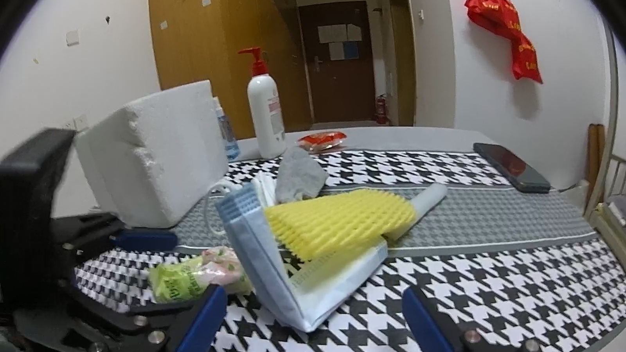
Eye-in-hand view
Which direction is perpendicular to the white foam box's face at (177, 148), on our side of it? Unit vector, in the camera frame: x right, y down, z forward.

x=0.98, y=-0.03, z=-0.21

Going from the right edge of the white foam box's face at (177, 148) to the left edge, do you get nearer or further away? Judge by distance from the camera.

nearer

